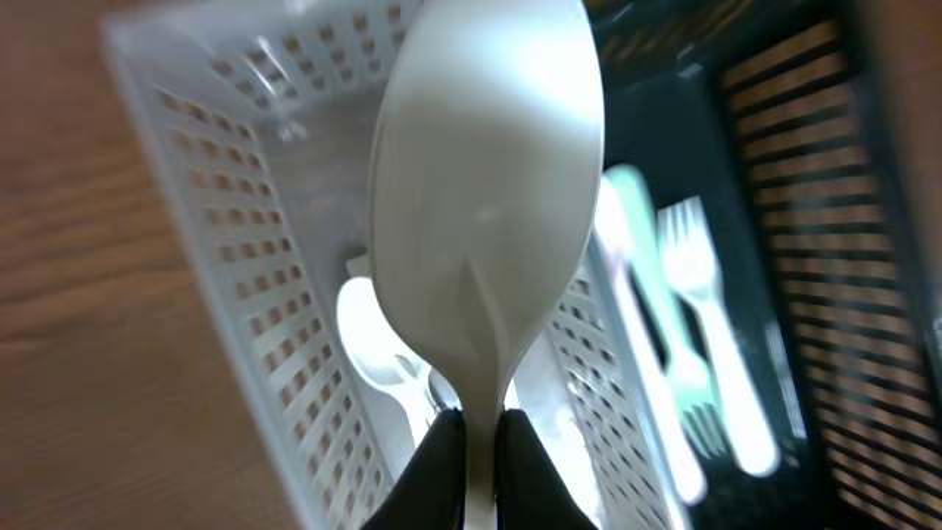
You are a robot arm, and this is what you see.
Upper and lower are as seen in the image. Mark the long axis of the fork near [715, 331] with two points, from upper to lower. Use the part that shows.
[669, 205] and [767, 475]
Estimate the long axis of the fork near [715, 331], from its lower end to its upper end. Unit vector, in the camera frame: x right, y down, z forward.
x=-0.39, y=-0.91, z=-0.11
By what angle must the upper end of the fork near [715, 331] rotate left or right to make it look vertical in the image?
turn it right by 20 deg
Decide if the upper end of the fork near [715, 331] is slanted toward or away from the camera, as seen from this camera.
toward the camera
